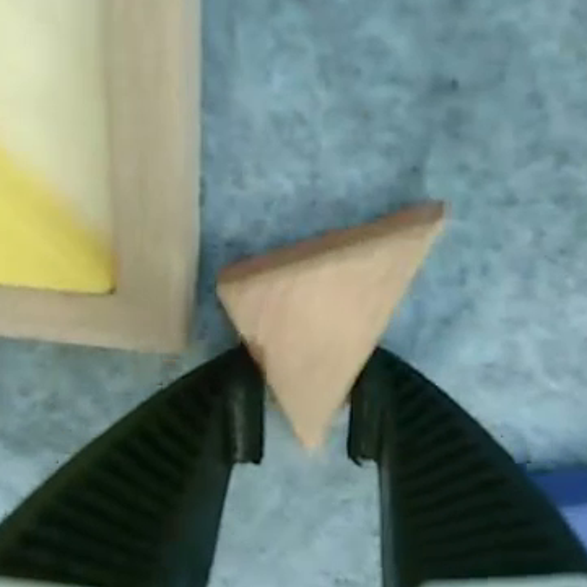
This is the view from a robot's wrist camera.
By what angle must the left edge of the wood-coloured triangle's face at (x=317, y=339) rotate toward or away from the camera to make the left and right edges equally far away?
Turn it toward the camera by 4°.
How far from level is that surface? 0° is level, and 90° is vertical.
1°.
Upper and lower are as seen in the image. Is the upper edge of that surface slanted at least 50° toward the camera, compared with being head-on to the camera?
No.
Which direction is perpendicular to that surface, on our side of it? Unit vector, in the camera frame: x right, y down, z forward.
[-0.08, 0.55, -0.83]
